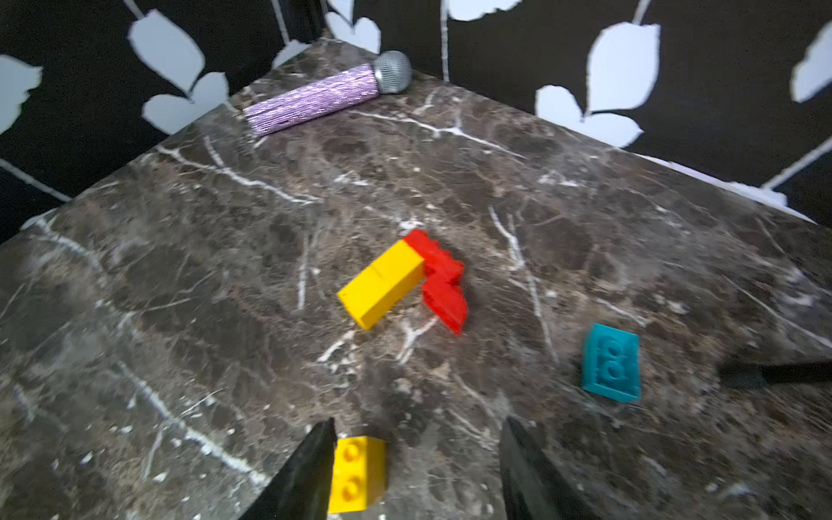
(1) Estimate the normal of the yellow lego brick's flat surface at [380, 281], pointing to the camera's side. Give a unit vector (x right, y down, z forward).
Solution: x=-0.04, y=-0.52, z=-0.85
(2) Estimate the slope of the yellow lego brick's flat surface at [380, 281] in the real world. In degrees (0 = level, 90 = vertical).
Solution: 1 deg
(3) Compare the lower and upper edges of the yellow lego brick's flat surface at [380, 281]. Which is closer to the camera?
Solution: Lower
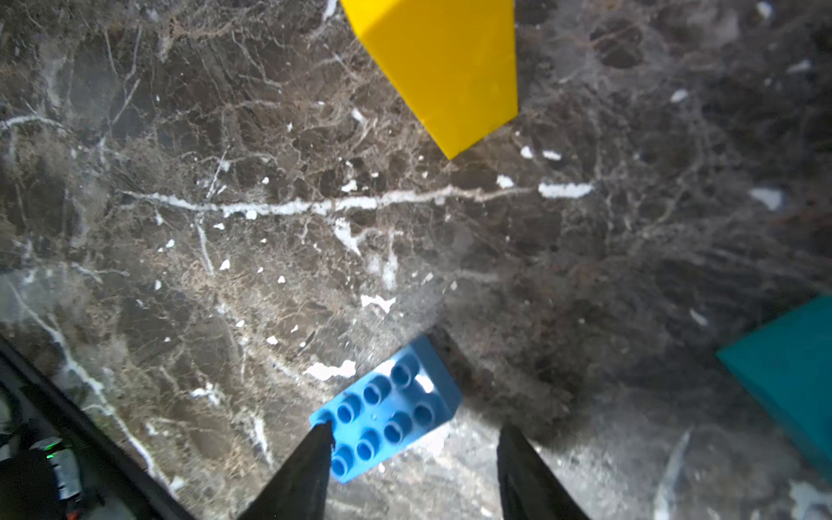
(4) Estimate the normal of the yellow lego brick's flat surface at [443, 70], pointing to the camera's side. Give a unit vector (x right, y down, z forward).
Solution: x=0.39, y=0.91, z=-0.13
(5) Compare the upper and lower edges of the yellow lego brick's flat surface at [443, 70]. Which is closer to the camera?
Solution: Upper
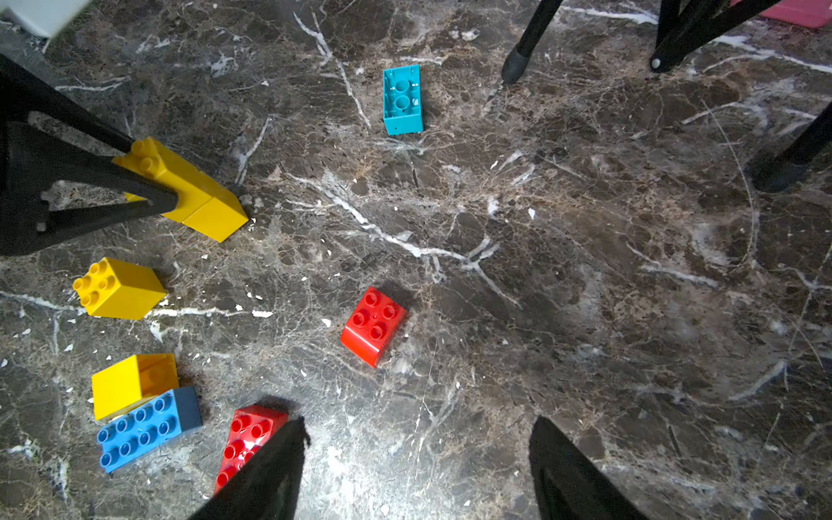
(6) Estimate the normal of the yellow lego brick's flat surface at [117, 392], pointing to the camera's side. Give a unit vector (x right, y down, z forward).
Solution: x=-0.11, y=-0.24, z=-0.96
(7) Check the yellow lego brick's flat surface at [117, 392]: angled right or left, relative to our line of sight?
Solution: Left
